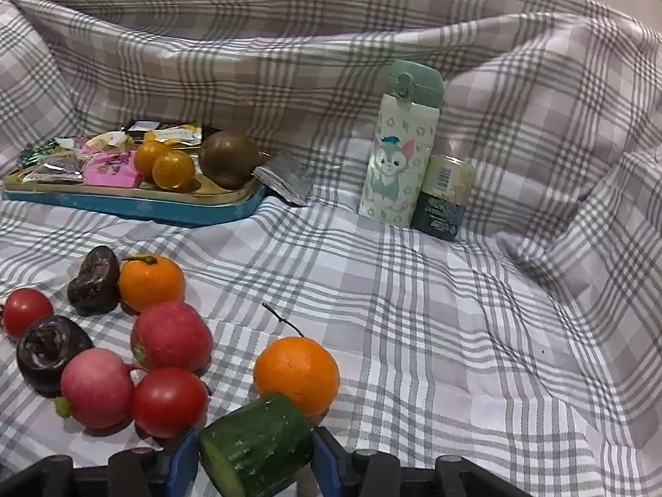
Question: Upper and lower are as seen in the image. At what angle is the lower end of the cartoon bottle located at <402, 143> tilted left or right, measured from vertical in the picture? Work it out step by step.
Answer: Ends: lower <381, 222>; upper <419, 64>
Result: 13° left

